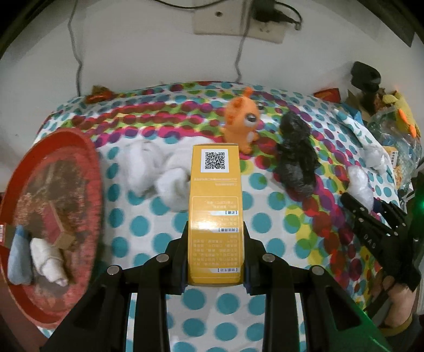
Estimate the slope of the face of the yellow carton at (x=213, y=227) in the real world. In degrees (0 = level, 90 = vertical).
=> 7 degrees
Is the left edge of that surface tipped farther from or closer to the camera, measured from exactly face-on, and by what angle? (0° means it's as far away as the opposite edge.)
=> Farther by 1 degree
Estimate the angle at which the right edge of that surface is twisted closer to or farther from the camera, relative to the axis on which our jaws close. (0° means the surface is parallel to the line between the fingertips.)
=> Closer by 1 degree
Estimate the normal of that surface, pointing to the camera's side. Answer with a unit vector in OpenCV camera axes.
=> (-0.03, -0.41, -0.91)
